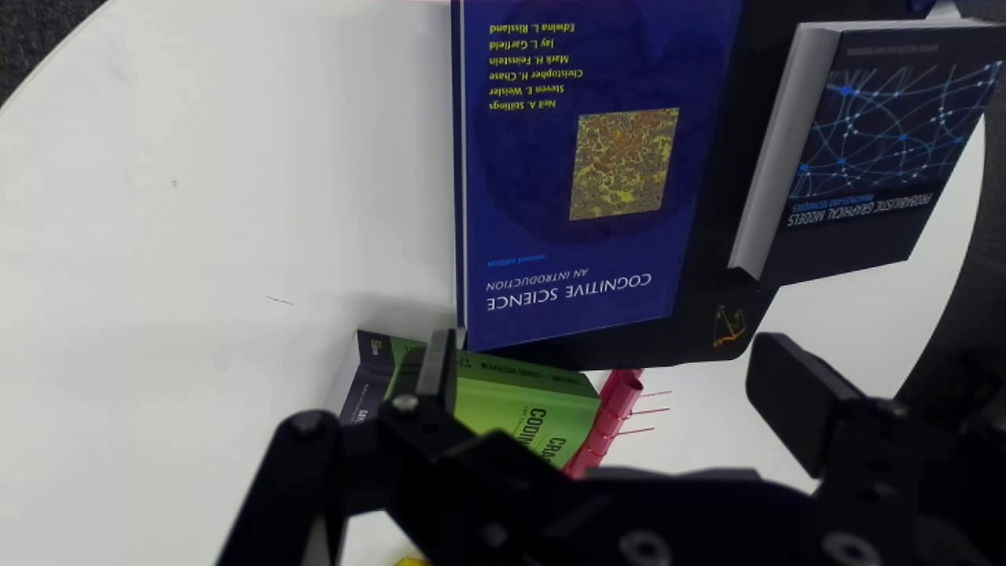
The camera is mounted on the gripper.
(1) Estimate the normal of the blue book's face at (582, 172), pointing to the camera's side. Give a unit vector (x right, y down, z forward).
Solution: (0.30, 0.51, -0.81)
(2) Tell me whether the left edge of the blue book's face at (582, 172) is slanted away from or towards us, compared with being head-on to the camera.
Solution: towards us
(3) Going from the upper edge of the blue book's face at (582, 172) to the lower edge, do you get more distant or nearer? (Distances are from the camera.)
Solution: more distant
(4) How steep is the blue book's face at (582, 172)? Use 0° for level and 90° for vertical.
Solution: 2°
